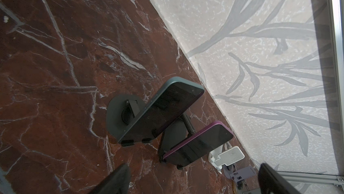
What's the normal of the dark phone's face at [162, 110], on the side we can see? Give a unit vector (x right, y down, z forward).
(0.34, 0.79, -0.51)
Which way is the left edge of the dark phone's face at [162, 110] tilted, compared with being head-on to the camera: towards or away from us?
towards
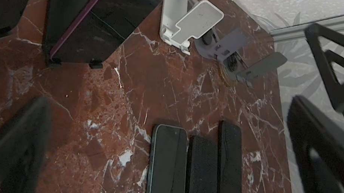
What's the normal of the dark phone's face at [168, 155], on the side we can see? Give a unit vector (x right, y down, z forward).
(0.75, -0.01, -0.66)
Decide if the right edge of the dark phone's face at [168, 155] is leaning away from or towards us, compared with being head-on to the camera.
away
